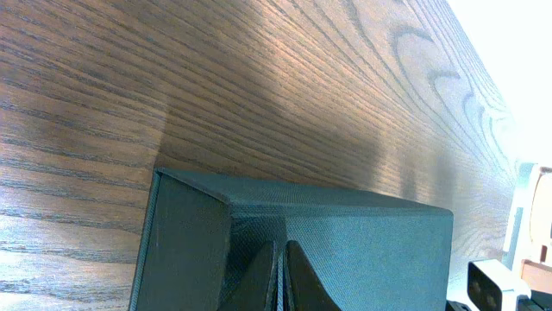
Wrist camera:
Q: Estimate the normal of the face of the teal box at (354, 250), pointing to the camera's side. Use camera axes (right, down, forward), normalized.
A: x=0.62, y=0.06, z=-0.79
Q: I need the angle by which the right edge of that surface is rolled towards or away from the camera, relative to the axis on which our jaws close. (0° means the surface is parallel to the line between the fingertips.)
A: away from the camera by 38 deg
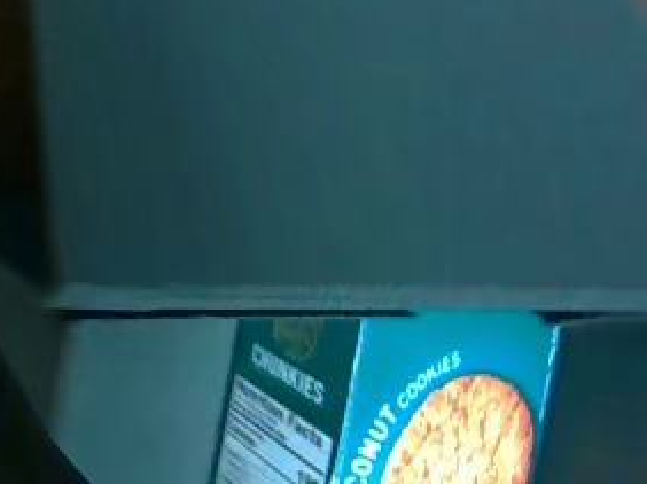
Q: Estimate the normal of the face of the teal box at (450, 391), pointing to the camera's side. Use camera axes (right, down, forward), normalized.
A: x=0.69, y=0.25, z=-0.68
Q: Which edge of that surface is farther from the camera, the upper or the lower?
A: the lower edge
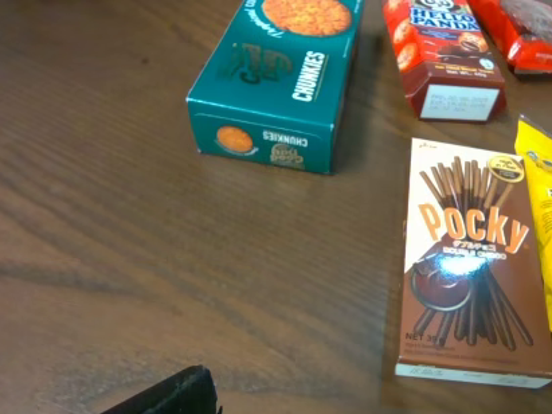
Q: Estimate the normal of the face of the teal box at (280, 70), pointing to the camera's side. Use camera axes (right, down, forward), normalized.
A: x=-0.06, y=-0.61, z=-0.79
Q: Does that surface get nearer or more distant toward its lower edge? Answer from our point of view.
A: nearer
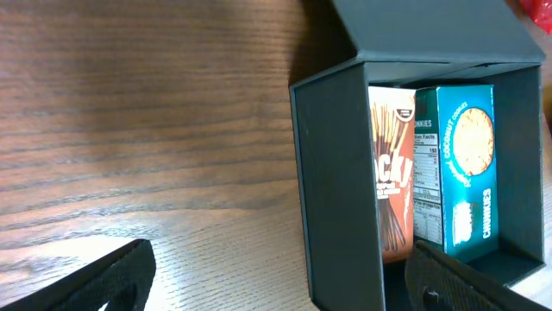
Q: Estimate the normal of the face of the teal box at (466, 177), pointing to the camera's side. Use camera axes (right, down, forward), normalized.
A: x=0.39, y=0.03, z=-0.92
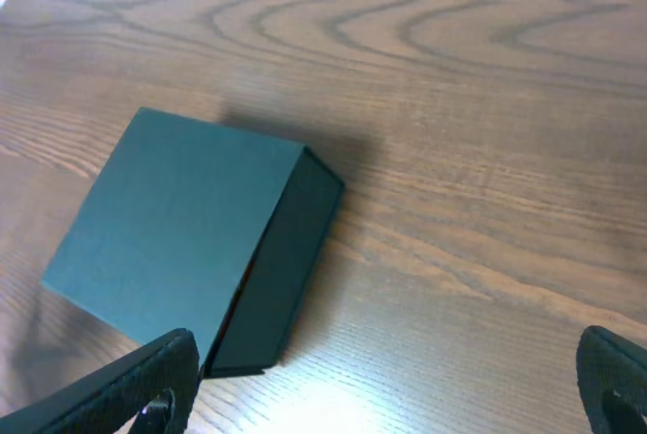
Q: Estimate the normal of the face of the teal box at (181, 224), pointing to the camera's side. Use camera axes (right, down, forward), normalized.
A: x=-0.43, y=-0.31, z=-0.85
